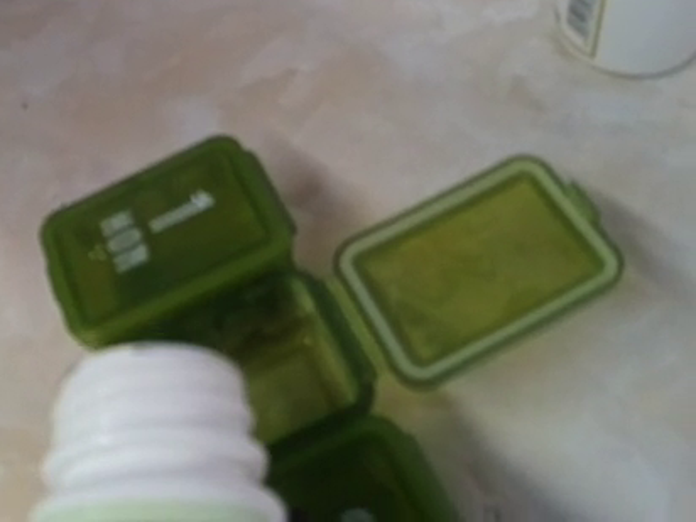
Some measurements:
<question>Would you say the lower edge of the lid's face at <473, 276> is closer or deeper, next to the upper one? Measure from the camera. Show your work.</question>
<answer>Normal (right, down, forward): [-0.12, -0.51, -0.85]
Result: closer</answer>
